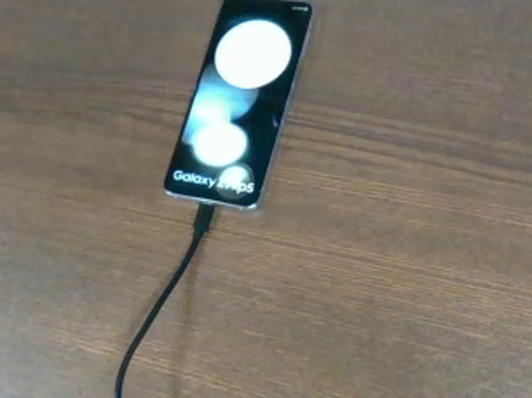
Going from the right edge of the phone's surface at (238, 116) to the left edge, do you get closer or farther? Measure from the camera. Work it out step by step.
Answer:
Normal (right, down, forward): (-0.17, -0.42, -0.89)
Result: farther
